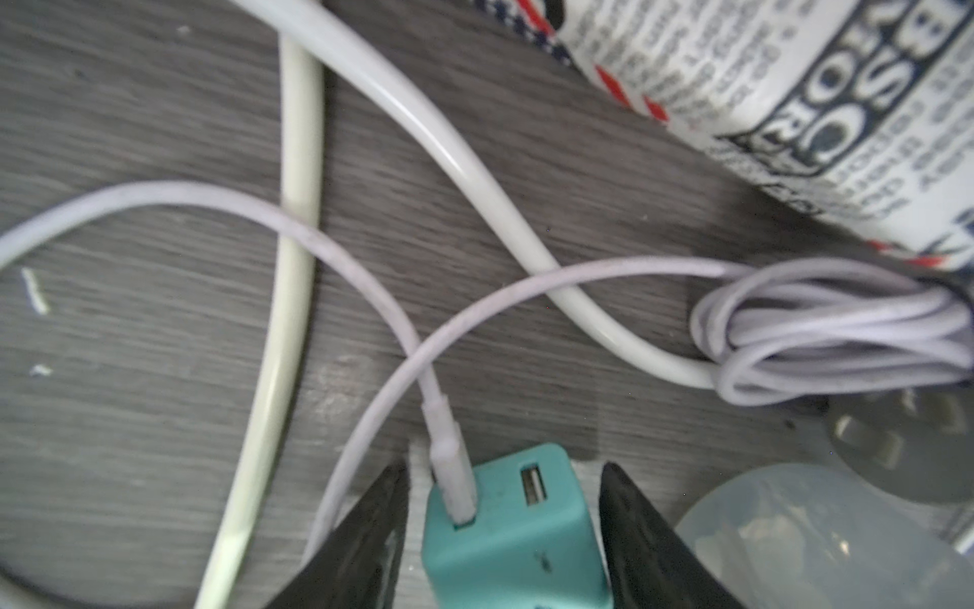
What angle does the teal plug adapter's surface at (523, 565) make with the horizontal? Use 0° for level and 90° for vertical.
12°.
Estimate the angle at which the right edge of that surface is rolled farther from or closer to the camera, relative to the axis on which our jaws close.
2° farther from the camera.
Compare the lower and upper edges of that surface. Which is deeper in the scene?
The lower edge.
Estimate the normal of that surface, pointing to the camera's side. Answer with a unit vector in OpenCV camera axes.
x=0.01, y=0.11, z=-0.99
